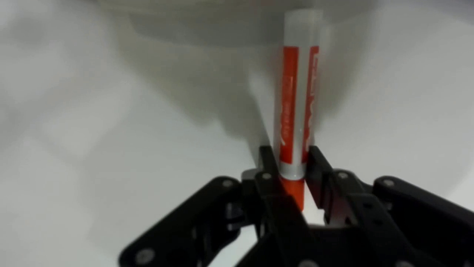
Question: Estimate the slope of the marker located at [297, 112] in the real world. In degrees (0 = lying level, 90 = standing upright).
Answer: 5°.

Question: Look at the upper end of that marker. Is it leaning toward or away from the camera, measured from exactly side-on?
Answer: Toward the camera.

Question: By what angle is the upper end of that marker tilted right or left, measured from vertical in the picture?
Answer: 3° right.

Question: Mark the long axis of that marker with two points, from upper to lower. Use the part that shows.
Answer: [303, 8] and [291, 208]

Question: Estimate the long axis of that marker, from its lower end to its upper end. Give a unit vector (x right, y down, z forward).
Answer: x=-0.01, y=-0.95, z=-0.30

